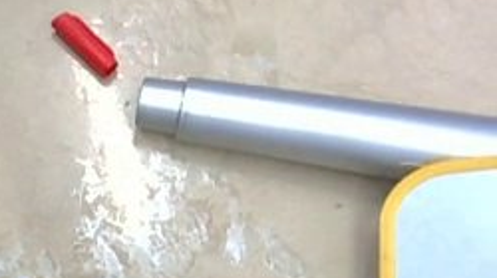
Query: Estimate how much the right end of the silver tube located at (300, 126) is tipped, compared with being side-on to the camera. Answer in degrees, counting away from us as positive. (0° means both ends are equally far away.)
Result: 4
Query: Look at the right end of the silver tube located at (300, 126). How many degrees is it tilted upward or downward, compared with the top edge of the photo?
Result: 8 deg down.
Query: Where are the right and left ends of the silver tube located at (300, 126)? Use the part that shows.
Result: (496, 153) and (137, 103)
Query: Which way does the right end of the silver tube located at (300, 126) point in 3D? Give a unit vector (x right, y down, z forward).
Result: x=0.98, y=0.18, z=0.03
